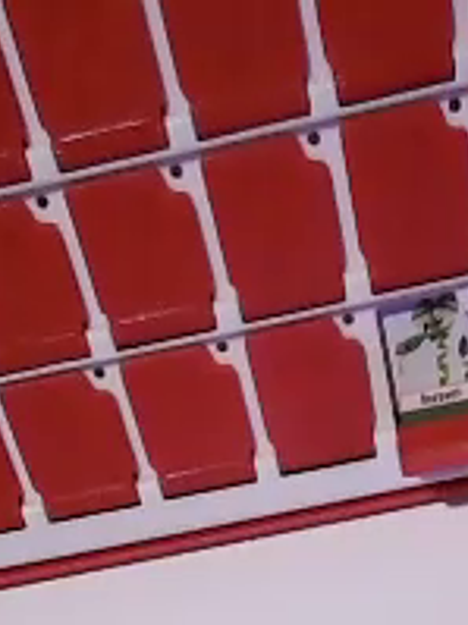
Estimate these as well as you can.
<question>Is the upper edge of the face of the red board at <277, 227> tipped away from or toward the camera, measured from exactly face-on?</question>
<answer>toward the camera</answer>
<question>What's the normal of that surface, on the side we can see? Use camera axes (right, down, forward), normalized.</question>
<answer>(-0.02, 0.26, -0.96)</answer>
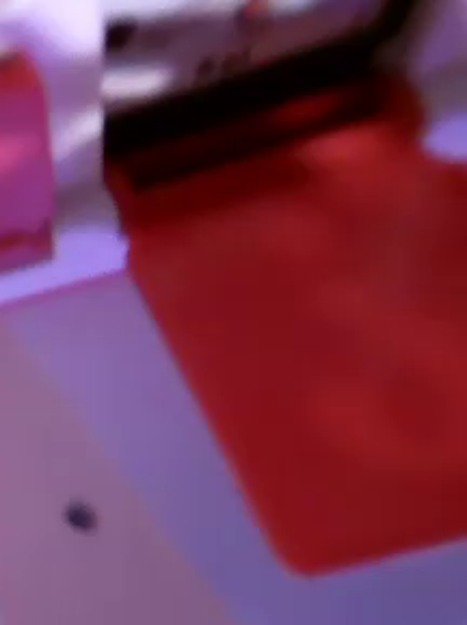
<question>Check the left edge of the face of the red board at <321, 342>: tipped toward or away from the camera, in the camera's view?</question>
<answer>toward the camera</answer>
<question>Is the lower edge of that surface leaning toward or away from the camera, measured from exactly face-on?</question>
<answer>toward the camera</answer>
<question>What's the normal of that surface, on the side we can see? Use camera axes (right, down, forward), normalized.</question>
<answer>(0.12, -0.41, -0.90)</answer>
